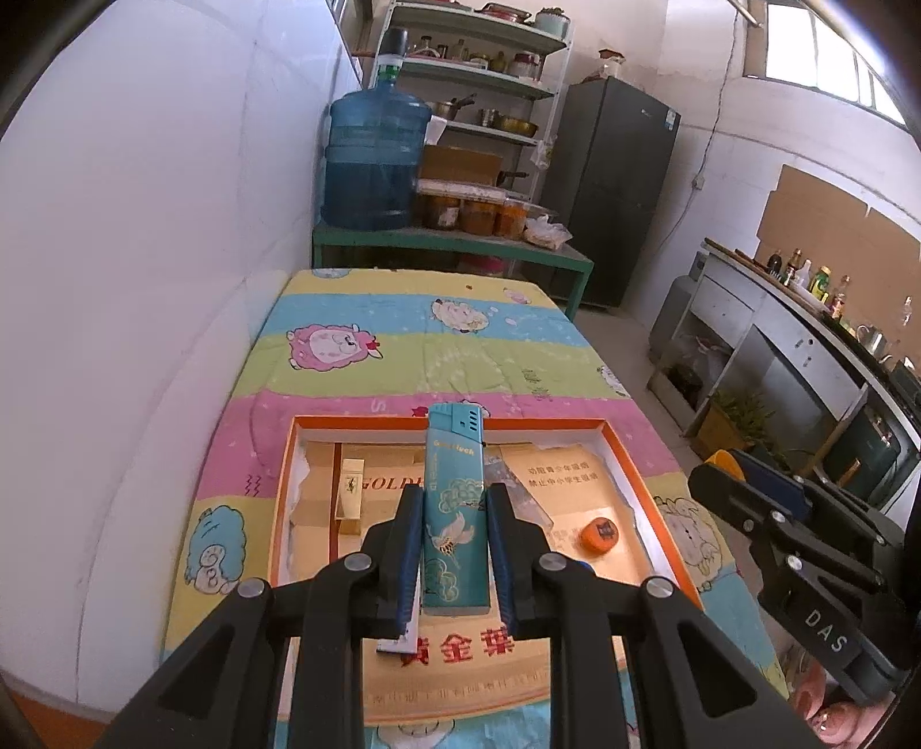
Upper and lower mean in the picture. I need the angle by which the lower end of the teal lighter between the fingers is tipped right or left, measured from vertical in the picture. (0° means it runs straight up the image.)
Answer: 2° right
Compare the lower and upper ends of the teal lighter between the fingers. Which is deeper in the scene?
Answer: the upper end
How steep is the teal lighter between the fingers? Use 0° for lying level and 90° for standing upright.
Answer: 13°
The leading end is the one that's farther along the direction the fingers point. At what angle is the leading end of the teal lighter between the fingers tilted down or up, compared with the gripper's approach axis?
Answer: 38° up
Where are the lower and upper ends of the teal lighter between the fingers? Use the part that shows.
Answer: 456,615 and 450,403
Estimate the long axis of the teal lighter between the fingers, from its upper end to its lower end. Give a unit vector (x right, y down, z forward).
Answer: [0.04, 0.75, -0.66]
